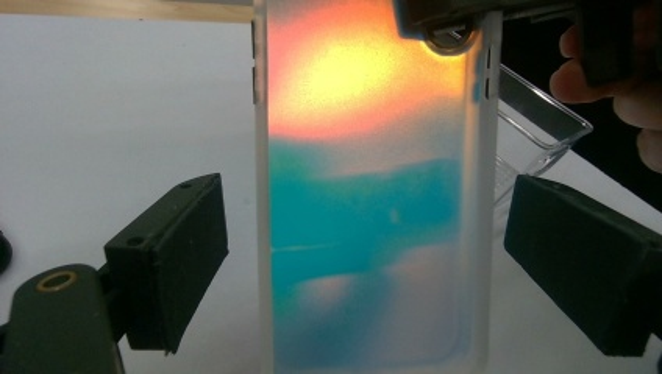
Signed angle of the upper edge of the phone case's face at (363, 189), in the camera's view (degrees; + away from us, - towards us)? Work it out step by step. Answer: Normal (right, down, forward): (0.12, 0.04, -0.99)
Result: -3
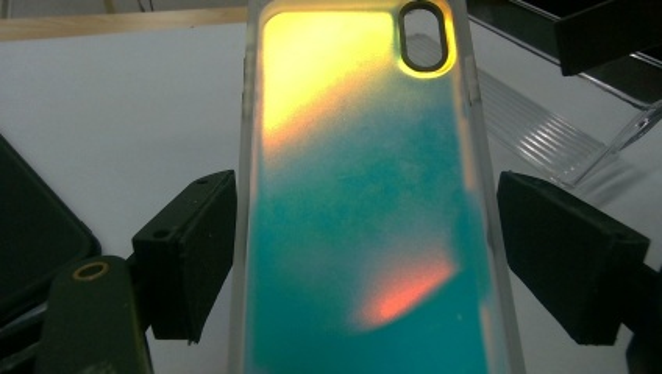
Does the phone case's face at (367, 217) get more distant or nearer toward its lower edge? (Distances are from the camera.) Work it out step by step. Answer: Normal (right, down, forward): (0.00, -0.28, -0.96)
Result: nearer
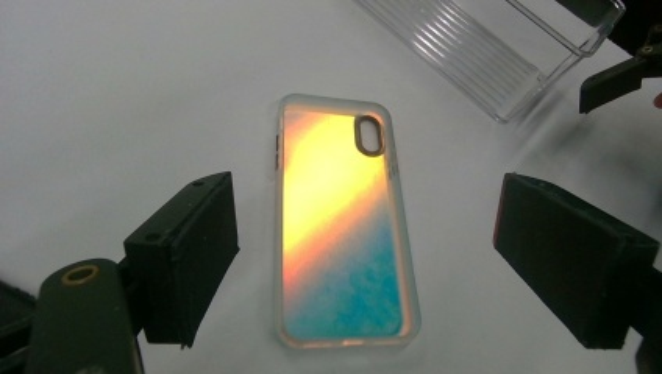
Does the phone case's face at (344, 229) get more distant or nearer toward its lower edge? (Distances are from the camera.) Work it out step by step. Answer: Normal (right, down, forward): (0.24, -0.44, -0.87)
Result: nearer
